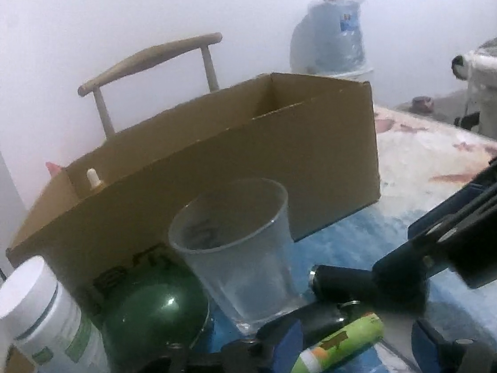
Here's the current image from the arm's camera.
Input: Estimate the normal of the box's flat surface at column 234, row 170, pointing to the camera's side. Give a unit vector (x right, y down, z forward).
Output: [0.33, 0.34, -0.88]
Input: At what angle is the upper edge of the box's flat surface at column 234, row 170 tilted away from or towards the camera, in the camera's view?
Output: Towards the camera by 18°
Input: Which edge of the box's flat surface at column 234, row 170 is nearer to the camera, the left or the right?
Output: The left edge
